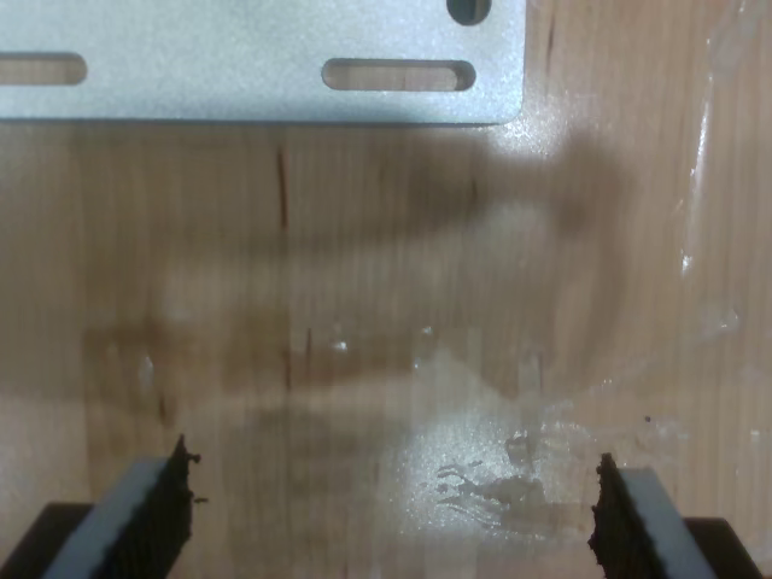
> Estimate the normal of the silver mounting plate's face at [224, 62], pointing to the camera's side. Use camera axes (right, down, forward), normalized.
x=0.11, y=0.19, z=-0.98
